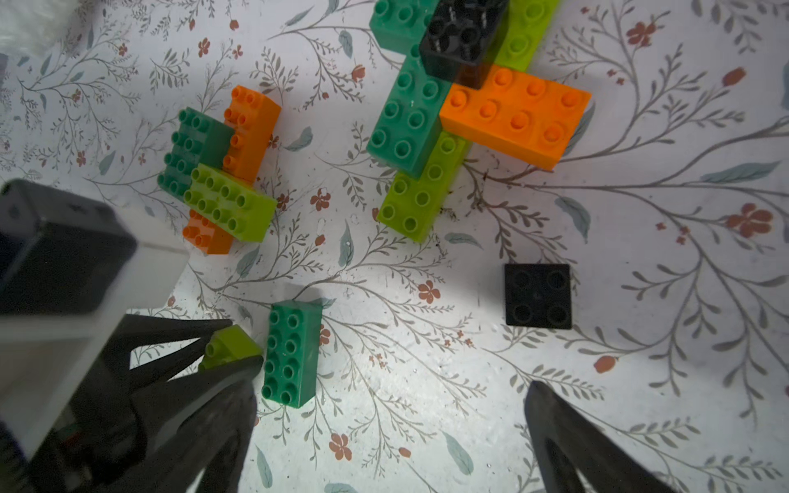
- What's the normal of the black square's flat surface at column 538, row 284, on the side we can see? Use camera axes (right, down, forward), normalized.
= (-0.29, -0.14, -0.95)
